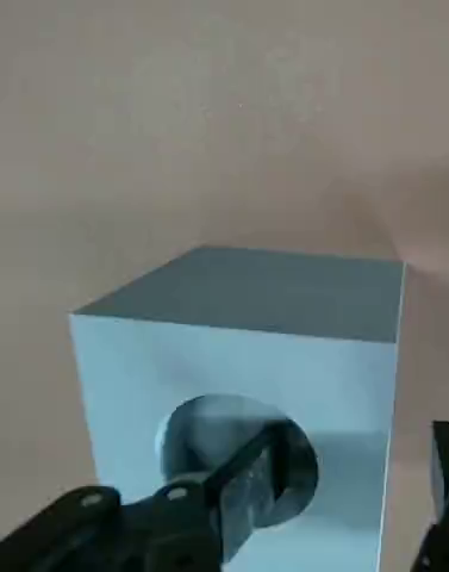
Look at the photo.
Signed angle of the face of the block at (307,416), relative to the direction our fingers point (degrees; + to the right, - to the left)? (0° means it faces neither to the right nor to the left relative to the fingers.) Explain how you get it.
Normal (right, down, forward): x=-0.36, y=0.33, z=-0.87
Fingers: x=0.34, y=-0.11, z=0.93
Result: -3
